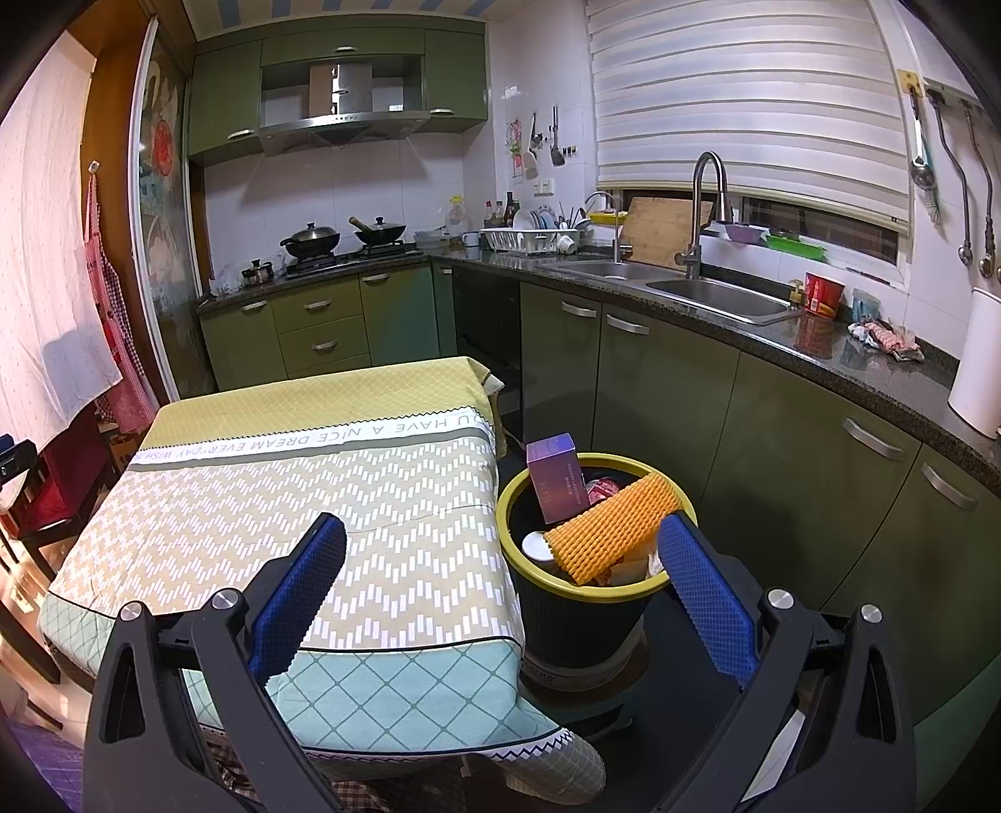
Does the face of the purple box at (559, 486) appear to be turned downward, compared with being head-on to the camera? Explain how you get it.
Normal (right, down, forward): x=-0.06, y=0.14, z=-0.99
Result: yes
